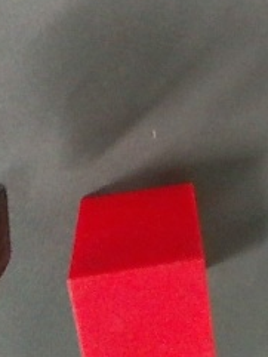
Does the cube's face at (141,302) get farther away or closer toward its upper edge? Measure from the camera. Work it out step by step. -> Normal (right, down, forward): [0.02, 0.46, -0.89]
Result: closer
